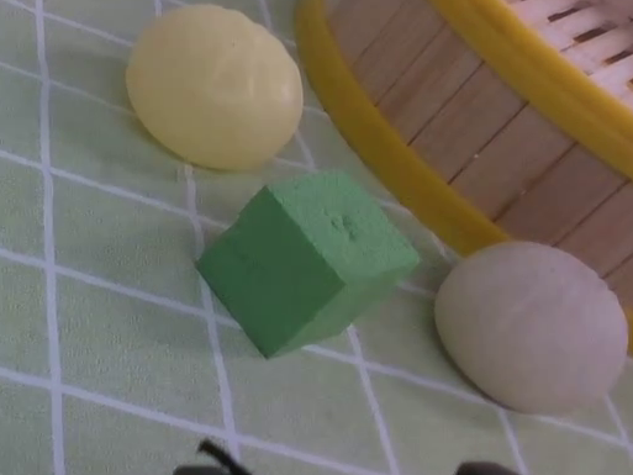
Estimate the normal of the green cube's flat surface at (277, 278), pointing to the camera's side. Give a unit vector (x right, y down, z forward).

(-0.54, 0.18, -0.82)

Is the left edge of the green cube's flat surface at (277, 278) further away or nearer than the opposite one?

further away

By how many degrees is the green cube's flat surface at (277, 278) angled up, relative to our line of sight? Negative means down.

-14

